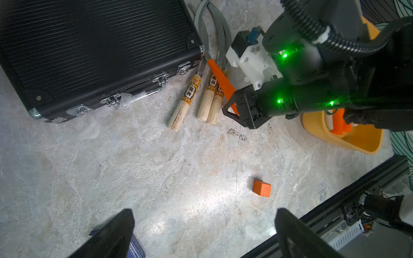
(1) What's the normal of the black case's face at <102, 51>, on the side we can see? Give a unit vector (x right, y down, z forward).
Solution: x=0.30, y=-0.05, z=-0.95
